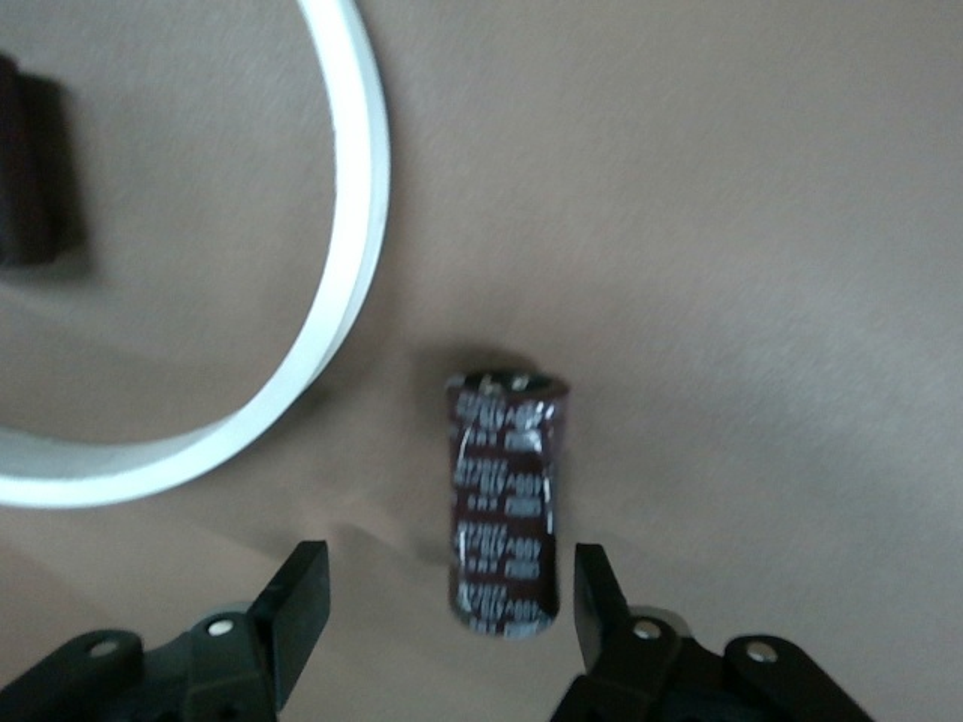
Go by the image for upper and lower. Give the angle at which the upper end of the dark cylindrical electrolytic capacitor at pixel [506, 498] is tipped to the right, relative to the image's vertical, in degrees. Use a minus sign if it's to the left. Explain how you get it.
Ends: upper [508, 370]; lower [503, 638]
Result: 1

